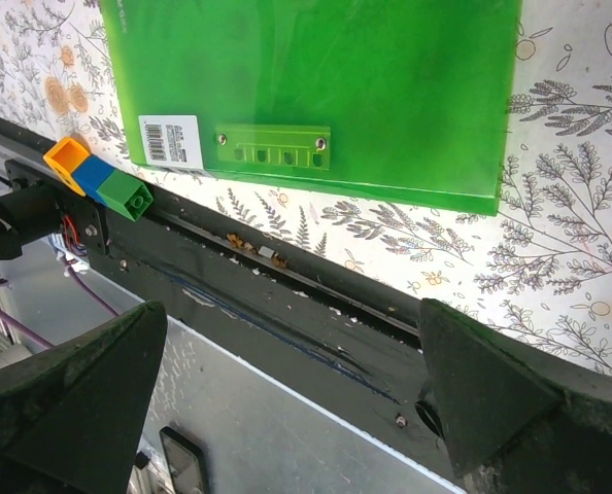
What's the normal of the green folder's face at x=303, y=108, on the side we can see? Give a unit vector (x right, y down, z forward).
[-0.51, 0.31, -0.80]
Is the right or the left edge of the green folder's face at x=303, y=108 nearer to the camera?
right
